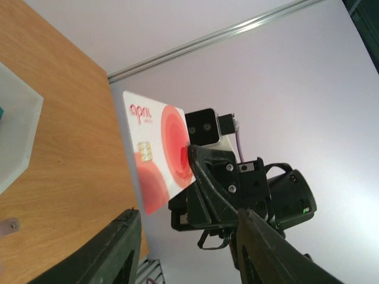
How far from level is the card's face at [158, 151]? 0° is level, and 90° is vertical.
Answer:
11°
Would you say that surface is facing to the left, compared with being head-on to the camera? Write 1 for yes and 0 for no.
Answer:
0
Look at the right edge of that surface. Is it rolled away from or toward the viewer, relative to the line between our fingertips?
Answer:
away from the viewer
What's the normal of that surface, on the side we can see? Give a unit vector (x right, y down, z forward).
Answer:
(0.95, -0.18, -0.27)
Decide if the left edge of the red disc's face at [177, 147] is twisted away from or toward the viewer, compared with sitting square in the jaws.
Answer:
toward the viewer
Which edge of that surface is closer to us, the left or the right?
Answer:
the left edge
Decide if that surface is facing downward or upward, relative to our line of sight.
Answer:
upward
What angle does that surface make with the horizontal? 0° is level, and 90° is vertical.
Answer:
11°
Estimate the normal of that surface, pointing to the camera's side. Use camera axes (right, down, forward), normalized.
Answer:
(0.95, -0.18, -0.27)
